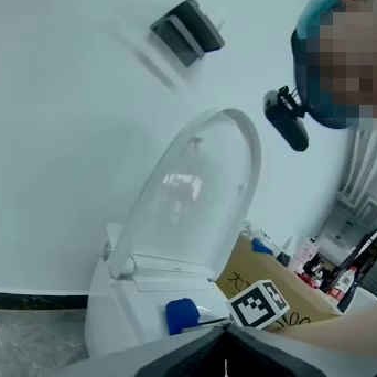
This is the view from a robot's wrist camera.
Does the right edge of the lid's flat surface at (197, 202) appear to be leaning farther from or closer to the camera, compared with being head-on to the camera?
Farther
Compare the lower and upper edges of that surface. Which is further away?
Lower
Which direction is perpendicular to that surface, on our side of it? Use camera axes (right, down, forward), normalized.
(0.59, 0.21, -0.78)
